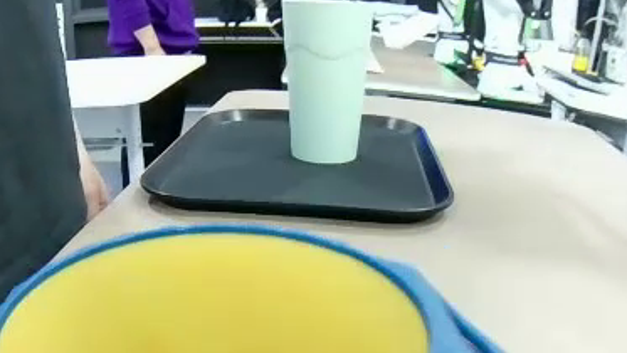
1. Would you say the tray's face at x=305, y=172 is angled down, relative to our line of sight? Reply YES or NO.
NO
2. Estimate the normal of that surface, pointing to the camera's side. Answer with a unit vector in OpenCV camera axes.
[0.06, -0.95, -0.30]
